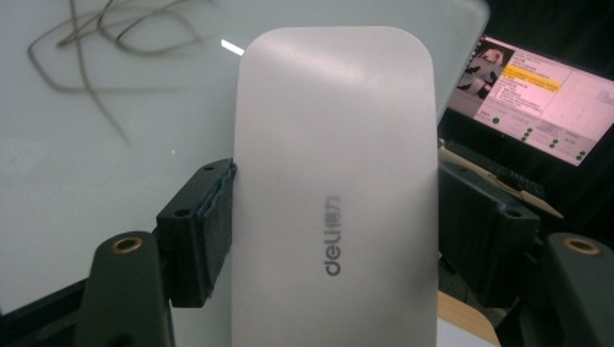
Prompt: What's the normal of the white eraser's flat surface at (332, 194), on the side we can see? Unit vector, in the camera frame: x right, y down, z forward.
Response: x=-0.05, y=-0.11, z=-0.99

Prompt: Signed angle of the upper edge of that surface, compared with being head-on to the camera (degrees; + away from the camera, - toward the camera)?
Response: 2

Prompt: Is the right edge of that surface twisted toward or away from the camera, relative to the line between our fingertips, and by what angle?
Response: toward by 3°

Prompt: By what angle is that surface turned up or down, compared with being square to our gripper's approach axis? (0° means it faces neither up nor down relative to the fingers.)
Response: up by 23°

